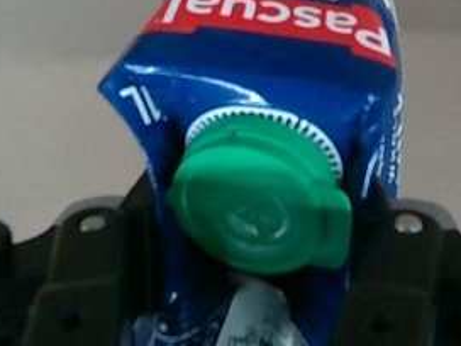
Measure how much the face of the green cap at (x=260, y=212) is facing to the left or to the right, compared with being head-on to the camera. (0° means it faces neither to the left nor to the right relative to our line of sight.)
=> left by 16°
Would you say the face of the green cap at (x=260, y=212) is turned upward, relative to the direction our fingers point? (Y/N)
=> N
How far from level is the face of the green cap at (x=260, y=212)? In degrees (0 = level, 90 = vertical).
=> 9°
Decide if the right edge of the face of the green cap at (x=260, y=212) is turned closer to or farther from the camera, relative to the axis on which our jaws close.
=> closer
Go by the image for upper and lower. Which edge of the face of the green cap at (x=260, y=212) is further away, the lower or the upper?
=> lower
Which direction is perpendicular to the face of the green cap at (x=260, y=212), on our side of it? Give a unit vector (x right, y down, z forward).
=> [-0.26, 0.58, -0.77]
